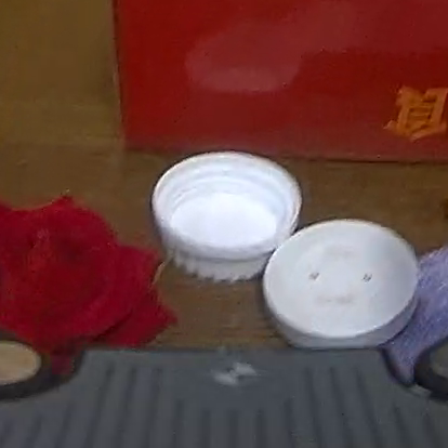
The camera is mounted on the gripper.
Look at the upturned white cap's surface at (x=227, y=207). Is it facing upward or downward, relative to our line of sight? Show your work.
Normal (right, down, forward): [0.03, -0.65, -0.76]
Result: up

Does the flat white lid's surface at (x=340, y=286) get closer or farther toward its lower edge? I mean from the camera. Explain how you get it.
Normal (right, down, forward): [-0.10, -0.67, -0.74]
Result: closer

